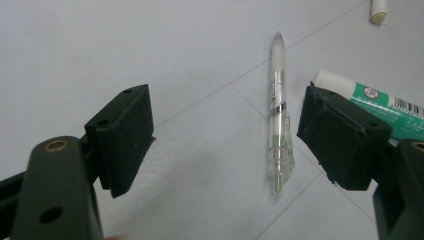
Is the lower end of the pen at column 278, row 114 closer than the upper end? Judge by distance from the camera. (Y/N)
Y
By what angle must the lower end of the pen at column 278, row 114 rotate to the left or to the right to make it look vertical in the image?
turn it 2° left
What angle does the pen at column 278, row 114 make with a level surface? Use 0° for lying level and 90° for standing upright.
1°
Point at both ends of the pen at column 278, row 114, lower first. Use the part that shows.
column 280, row 195 and column 276, row 32
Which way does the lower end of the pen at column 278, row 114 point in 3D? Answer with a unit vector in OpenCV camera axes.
x=-0.13, y=0.85, z=-0.51
